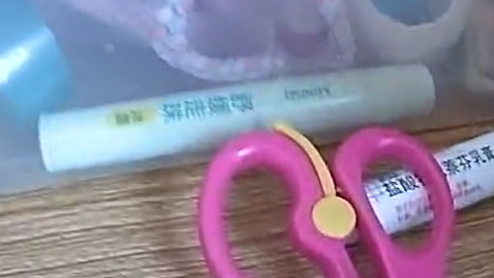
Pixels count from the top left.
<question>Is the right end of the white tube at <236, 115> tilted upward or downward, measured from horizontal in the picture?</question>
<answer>upward</answer>
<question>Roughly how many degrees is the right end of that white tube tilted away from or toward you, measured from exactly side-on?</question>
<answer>away from me by 7 degrees</answer>
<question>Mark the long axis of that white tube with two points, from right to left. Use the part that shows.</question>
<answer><433, 84> and <40, 149></answer>
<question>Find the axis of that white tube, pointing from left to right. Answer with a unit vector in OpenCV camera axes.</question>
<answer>[0.98, -0.17, 0.12]</answer>
